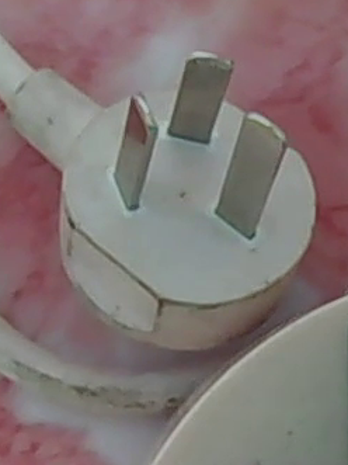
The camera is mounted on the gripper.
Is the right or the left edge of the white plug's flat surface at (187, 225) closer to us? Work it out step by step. Normal (right, down, forward): [0.14, -0.41, -0.90]
Result: Left.
